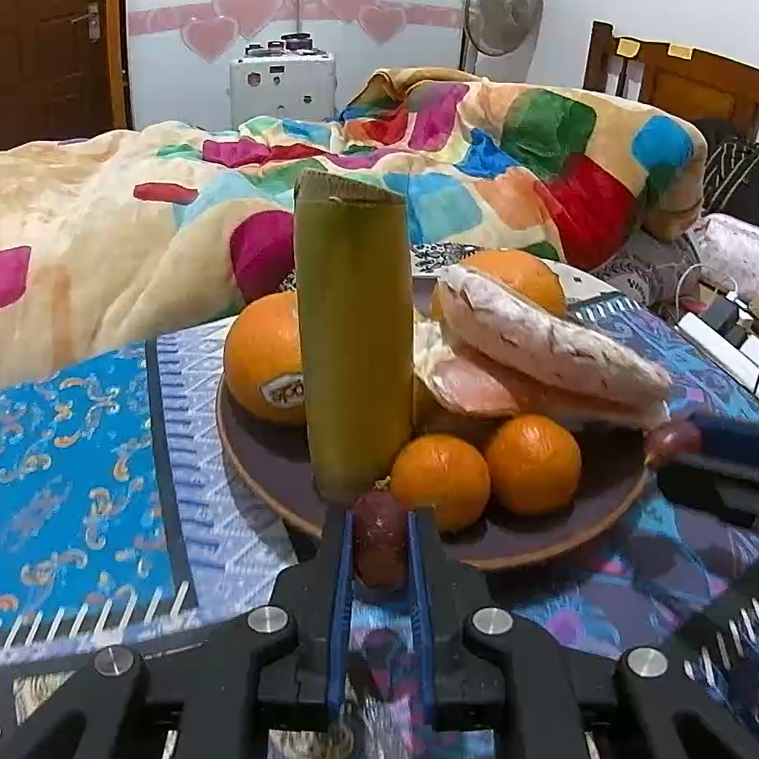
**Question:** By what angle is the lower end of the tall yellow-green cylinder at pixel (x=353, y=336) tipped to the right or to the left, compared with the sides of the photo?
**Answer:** right by 1 deg

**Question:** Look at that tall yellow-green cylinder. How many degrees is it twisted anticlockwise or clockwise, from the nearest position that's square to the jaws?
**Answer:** anticlockwise by 1 deg

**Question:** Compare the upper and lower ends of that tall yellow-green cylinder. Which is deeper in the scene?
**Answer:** lower

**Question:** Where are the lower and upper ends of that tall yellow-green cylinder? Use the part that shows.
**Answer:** (x=358, y=503) and (x=351, y=169)

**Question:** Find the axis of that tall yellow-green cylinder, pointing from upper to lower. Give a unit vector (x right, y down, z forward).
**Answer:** x=0.00, y=0.91, z=0.41

